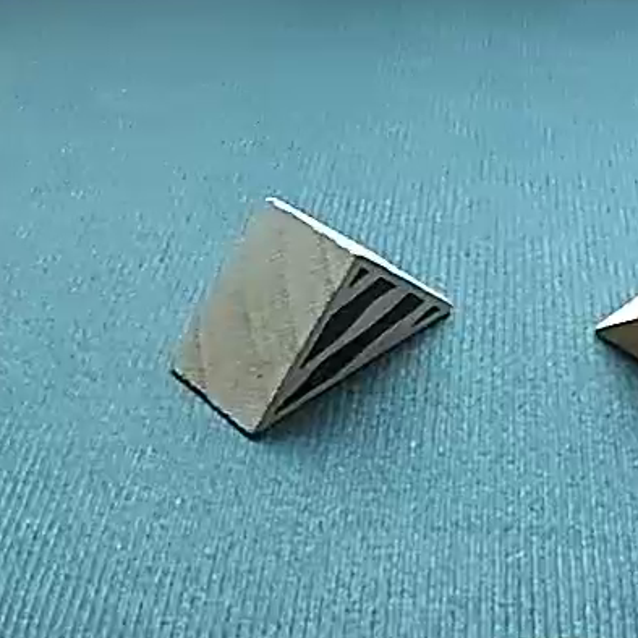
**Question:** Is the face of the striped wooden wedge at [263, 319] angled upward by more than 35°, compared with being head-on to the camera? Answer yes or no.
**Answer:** no

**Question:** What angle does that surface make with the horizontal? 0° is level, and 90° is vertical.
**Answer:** 45°

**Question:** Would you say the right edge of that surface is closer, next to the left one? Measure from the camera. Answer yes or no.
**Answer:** yes

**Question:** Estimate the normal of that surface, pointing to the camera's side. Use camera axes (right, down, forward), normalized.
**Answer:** [-0.56, -0.24, -0.79]

